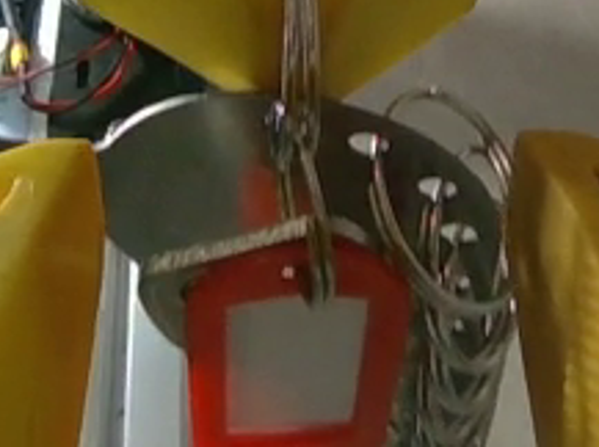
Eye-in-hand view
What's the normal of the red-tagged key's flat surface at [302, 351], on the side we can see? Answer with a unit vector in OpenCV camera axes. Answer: (0.02, 0.71, -0.70)
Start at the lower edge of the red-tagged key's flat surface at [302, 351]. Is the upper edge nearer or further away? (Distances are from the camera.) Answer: Nearer
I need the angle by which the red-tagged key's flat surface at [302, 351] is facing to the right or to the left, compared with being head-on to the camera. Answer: 2 degrees to the right
